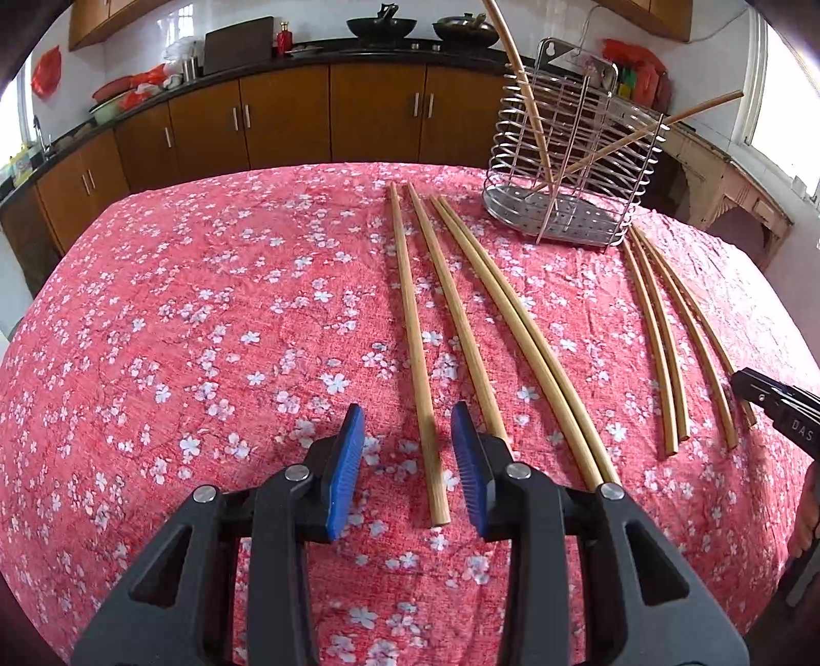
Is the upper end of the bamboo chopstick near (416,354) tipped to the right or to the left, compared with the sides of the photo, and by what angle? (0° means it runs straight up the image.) to the left by 8 degrees
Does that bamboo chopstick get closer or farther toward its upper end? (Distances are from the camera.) farther
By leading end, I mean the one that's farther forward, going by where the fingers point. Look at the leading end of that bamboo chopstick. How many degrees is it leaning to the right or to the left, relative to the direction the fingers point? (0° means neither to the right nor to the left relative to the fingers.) to the left by 7 degrees
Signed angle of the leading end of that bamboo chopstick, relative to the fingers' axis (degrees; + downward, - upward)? -37
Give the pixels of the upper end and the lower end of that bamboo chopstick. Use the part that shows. (392,183) and (440,525)
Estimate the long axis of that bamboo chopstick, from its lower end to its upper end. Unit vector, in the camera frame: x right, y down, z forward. (-0.10, -0.78, 0.61)
